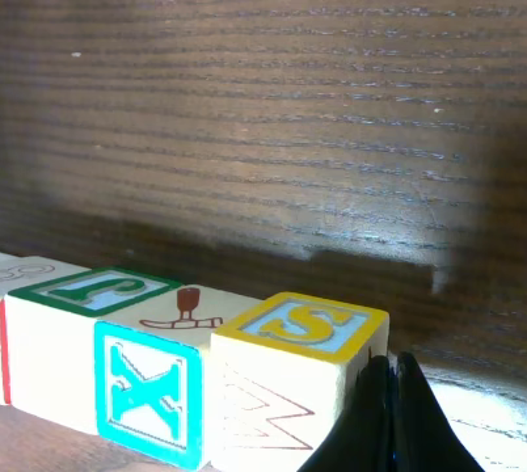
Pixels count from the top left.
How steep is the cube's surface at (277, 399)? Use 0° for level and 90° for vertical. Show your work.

Normal (right, down, forward): (-0.50, 0.15, -0.85)
Up: (-0.54, 0.16, -0.83)
Result: 3 deg

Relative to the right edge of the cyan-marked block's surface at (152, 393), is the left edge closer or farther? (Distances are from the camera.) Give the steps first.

Normal (right, down, forward): (-0.51, 0.13, -0.85)
Result: farther

